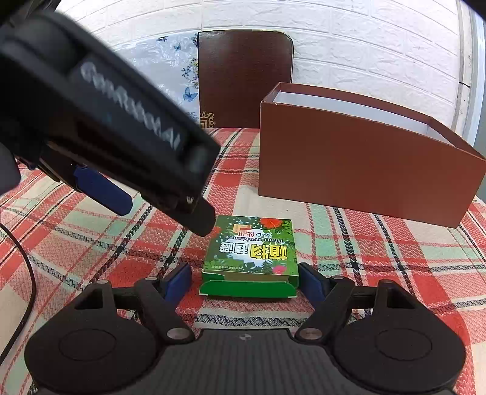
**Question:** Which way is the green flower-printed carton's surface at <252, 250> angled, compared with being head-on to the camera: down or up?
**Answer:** Up

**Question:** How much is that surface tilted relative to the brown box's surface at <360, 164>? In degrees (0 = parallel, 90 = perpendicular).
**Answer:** 82 deg

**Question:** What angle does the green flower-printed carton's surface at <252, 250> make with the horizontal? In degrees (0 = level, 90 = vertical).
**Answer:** 2 deg

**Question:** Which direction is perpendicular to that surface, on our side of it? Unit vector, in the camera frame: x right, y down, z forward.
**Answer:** [-0.01, -0.86, -0.51]

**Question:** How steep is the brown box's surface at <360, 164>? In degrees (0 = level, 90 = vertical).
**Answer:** 82 deg

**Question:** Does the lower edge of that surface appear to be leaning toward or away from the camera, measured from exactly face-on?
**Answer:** Away from the camera

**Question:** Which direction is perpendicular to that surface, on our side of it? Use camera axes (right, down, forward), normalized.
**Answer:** [-0.25, 0.61, -0.75]

